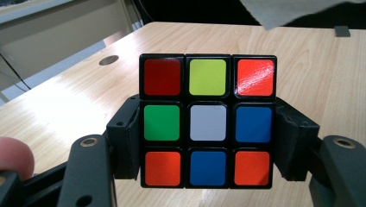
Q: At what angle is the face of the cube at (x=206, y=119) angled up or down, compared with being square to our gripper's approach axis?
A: up by 14 degrees
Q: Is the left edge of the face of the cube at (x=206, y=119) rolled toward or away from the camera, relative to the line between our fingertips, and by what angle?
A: away from the camera by 1 degree
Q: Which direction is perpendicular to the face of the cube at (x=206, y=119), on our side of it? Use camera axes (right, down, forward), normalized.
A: x=-0.02, y=0.06, z=-1.00
